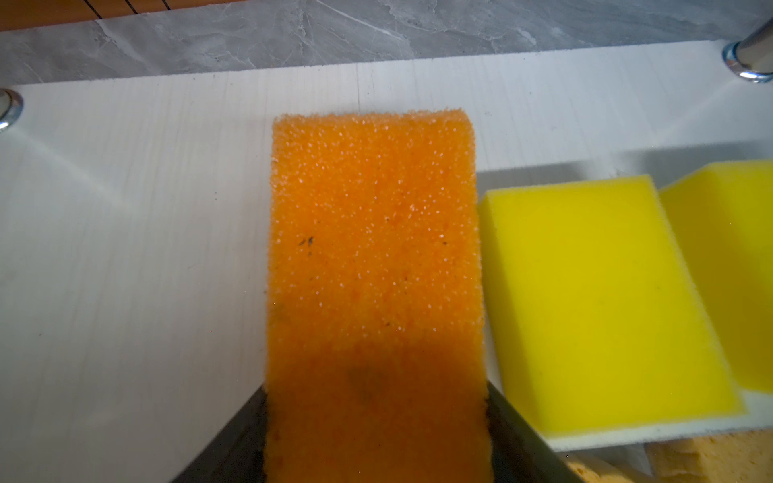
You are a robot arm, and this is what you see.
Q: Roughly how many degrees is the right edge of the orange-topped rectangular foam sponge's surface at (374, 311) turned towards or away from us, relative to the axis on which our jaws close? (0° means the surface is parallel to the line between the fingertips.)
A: Towards us by 2°.
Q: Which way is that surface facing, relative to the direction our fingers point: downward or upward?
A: Upward.
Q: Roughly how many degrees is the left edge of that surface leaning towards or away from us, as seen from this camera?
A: Away from us by 2°.
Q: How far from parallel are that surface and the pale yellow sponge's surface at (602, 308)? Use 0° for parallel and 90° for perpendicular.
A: 9°.
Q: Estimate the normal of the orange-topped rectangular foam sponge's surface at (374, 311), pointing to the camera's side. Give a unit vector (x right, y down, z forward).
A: [0.01, -0.14, -0.99]
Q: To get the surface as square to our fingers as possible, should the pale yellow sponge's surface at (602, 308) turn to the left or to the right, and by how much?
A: Turn it to the right by 1°.
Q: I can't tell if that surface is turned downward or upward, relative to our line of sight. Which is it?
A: Upward.
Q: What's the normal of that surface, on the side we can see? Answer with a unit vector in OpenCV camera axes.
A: [0.03, -0.29, -0.96]
